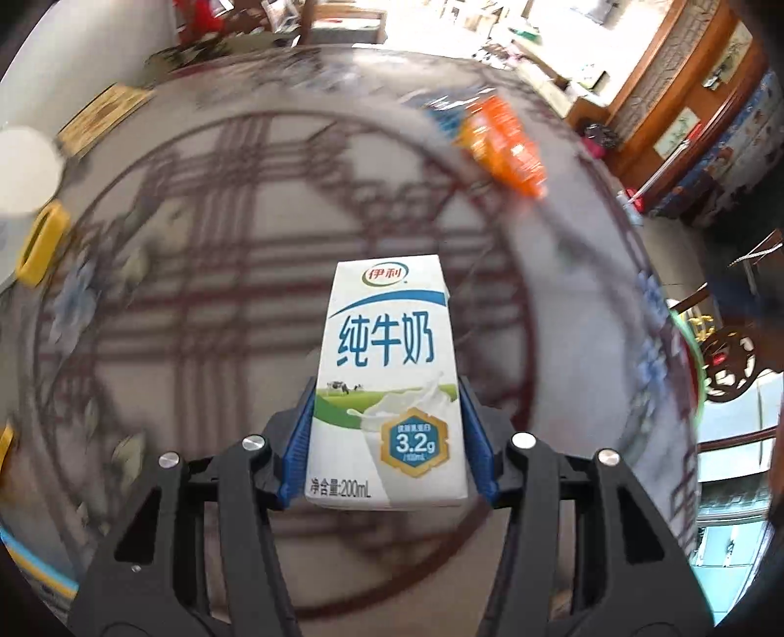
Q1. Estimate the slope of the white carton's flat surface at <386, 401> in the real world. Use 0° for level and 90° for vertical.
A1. 21 degrees.

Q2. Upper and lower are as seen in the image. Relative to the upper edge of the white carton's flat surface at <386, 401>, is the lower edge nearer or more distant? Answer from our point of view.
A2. Nearer.

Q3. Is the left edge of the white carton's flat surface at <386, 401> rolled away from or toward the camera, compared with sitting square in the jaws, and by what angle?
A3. 4 degrees away from the camera.

